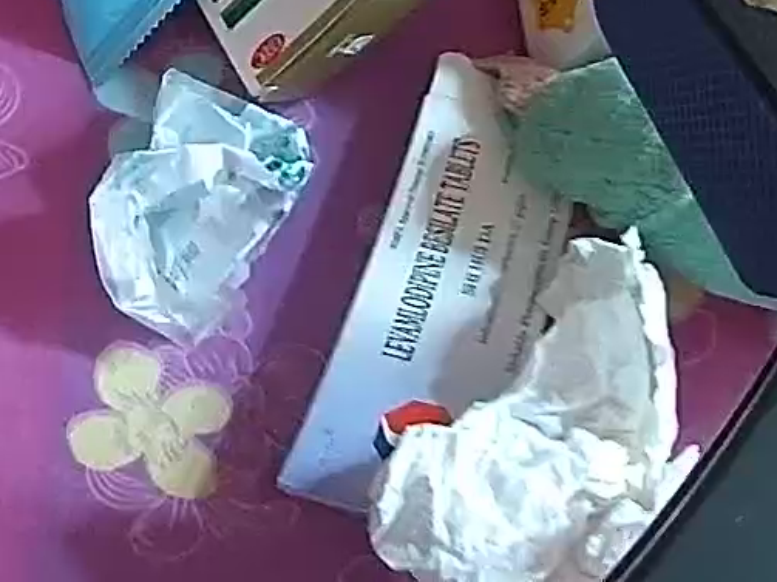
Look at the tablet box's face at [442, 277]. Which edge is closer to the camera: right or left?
The left edge.
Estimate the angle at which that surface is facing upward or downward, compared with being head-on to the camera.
Upward by 15°.
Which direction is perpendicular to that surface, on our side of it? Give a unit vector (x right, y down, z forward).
(0.16, -0.25, -0.96)
